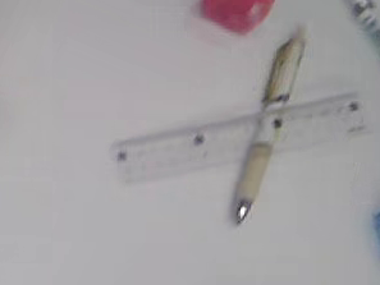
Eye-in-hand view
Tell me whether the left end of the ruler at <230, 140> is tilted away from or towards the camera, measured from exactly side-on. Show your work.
Ends: left <114, 165>; right <364, 111>
Axis, right to left (right, down, forward): [-0.87, 0.18, -0.45]
Result: Towards the camera
